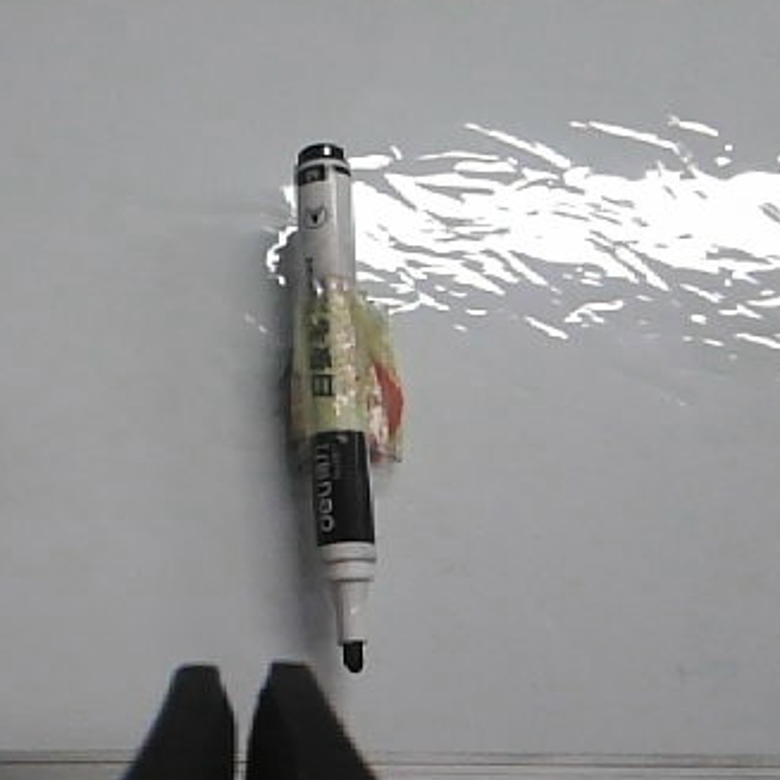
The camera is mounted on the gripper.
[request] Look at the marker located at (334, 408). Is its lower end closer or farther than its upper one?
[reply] closer
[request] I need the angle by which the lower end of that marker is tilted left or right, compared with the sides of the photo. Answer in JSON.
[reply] {"direction": "right", "degrees": 4}
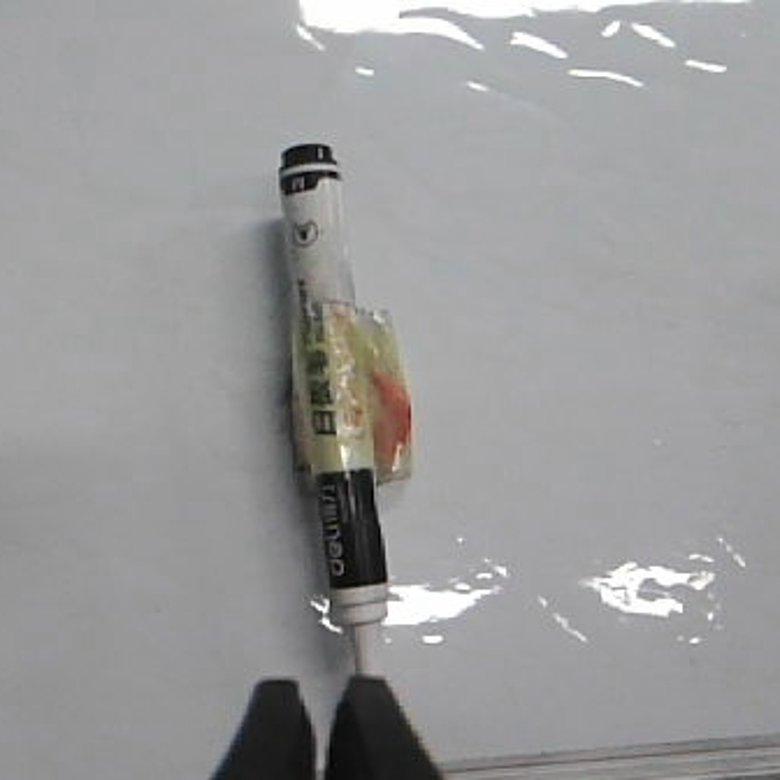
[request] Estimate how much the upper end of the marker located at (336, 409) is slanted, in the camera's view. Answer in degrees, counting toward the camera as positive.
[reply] -4
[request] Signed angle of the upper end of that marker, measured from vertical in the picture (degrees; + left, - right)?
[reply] 7
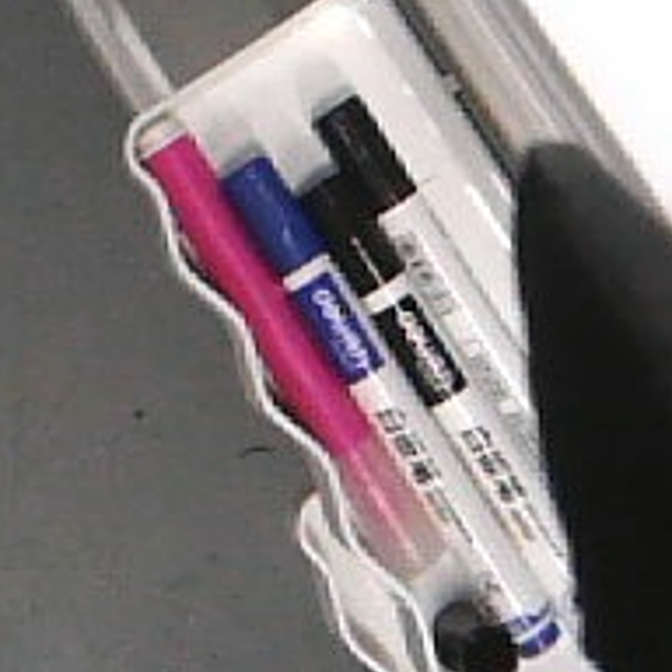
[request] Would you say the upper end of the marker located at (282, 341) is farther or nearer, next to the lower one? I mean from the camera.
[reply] nearer
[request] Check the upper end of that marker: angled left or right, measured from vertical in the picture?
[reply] left
